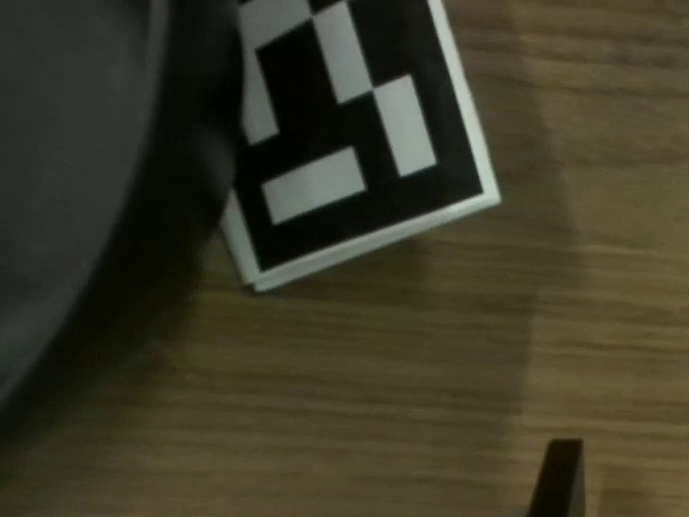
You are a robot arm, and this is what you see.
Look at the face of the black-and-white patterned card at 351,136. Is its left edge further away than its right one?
yes
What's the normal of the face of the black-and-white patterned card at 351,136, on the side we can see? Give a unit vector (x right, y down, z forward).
x=-0.66, y=0.13, z=-0.74
